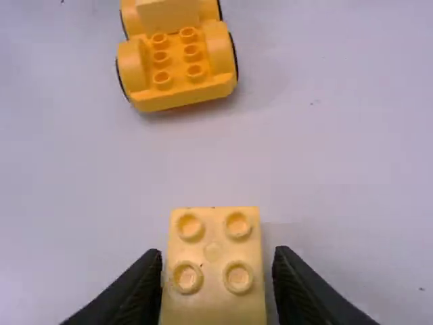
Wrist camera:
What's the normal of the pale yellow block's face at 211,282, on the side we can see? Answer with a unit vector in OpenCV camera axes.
[-0.11, -0.47, -0.88]
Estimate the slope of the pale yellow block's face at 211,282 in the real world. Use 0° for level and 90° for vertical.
3°
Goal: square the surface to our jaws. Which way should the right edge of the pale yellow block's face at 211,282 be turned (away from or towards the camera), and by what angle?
Turn it 6° away from the camera
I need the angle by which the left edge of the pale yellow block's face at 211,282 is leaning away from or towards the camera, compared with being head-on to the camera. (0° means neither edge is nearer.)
8° away
